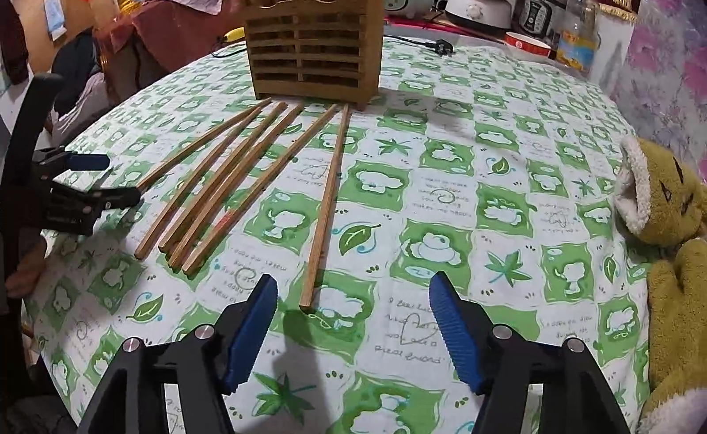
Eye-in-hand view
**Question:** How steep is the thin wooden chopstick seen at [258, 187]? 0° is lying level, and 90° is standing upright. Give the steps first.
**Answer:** Ends: upper [338, 106]; lower [186, 274]
Axis, lower to upper (right, down, forward): (0.39, -0.70, 0.60)
Up: (-0.02, -0.65, -0.76)
Result: 1 deg

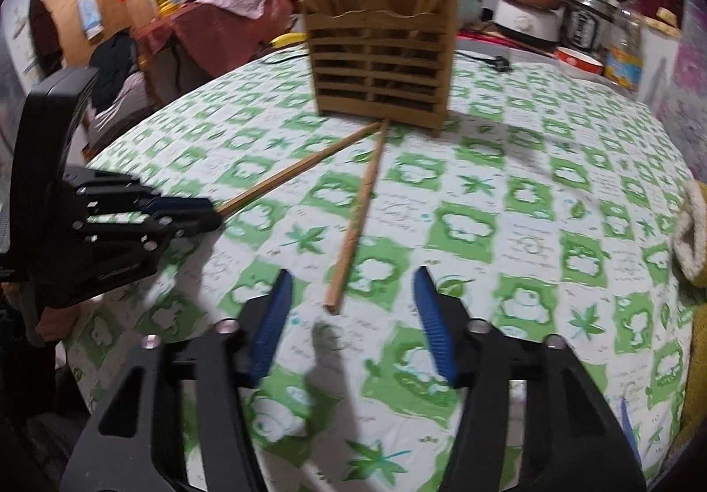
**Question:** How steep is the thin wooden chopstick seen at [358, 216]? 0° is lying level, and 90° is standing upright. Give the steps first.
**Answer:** Ends: upper [387, 119]; lower [328, 312]
Axis, lower to upper (right, down, forward): (0.24, -0.81, 0.54)
Up: (-0.09, -0.59, -0.81)
Result: 1 deg

